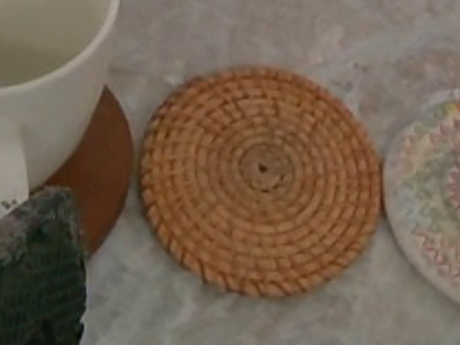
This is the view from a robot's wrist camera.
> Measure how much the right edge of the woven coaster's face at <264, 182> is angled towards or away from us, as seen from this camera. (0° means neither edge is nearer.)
13 degrees away from us
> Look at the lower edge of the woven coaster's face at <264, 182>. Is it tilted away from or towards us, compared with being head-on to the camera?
towards us
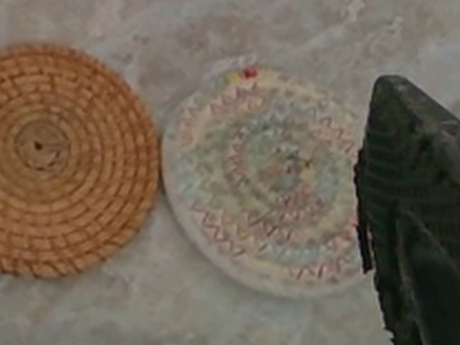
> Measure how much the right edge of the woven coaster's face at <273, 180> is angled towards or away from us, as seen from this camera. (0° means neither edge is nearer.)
18 degrees away from us
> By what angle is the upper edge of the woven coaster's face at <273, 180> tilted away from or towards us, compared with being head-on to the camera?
27 degrees away from us
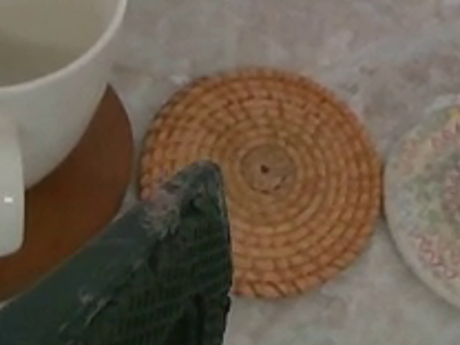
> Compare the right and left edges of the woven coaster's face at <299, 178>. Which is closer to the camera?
the left edge
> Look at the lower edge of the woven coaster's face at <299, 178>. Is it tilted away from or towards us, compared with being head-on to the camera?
towards us
